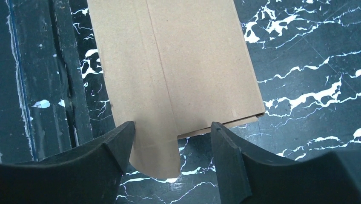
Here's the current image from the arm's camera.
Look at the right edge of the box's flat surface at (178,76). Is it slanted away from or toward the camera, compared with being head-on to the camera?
Away from the camera.

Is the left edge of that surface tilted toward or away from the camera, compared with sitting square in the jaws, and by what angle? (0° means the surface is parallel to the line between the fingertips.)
8° toward the camera.

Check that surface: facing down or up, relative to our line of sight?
Up.

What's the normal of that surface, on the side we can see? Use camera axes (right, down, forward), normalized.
x=0.16, y=-0.09, z=-0.98

